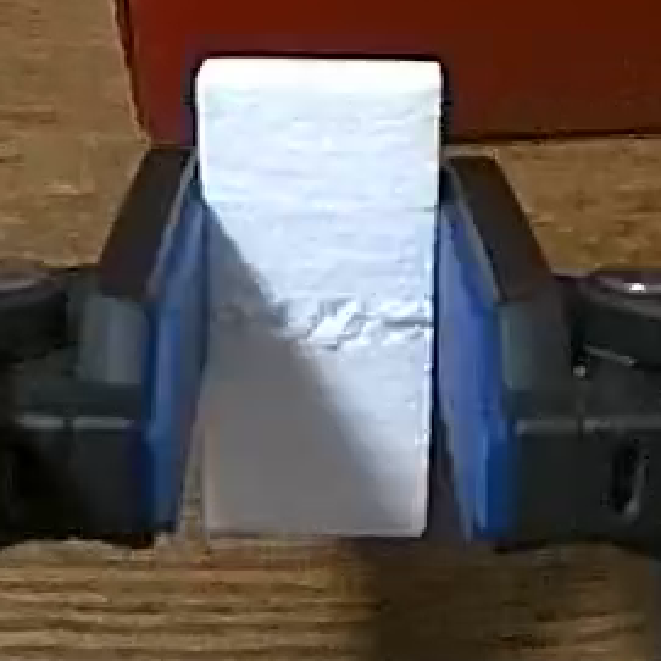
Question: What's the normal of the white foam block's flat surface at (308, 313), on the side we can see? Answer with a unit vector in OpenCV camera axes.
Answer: (-0.06, 0.10, -0.99)

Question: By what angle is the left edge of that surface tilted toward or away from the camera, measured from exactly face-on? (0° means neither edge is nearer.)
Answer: away by 4°

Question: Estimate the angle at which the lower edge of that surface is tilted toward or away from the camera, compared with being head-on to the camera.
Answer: away by 5°

